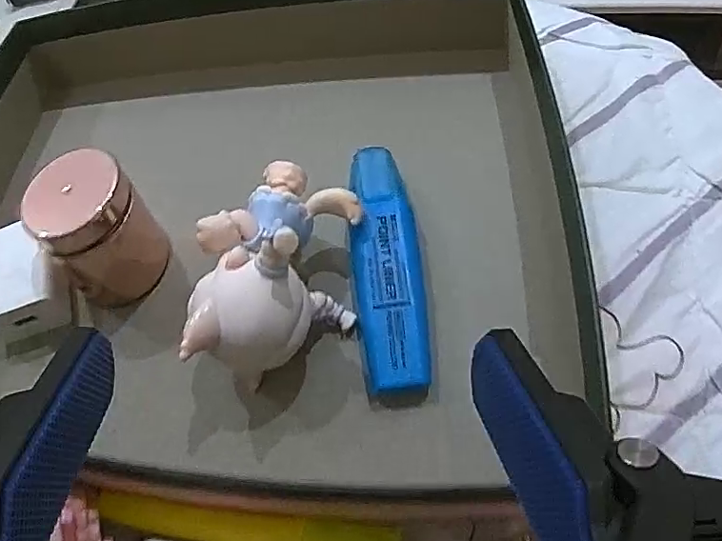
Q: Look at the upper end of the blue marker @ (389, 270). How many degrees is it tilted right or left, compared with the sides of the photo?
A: 6° left
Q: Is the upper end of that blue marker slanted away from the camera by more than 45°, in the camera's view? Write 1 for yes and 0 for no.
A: 0
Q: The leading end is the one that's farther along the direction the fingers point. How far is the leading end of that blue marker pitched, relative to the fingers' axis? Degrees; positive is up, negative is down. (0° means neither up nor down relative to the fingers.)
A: 40
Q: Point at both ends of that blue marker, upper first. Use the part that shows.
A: (374, 146) and (401, 394)
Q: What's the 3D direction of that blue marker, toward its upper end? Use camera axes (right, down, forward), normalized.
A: x=-0.08, y=-0.89, z=0.44
